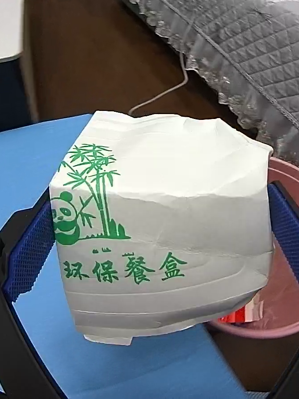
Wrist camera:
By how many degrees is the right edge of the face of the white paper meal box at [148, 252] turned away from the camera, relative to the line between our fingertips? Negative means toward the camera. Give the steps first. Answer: Normal (right, down, forward): x=0.02, y=0.21, z=-0.98
Line between the fingertips: x=1.00, y=0.01, z=-0.05
Result: 4
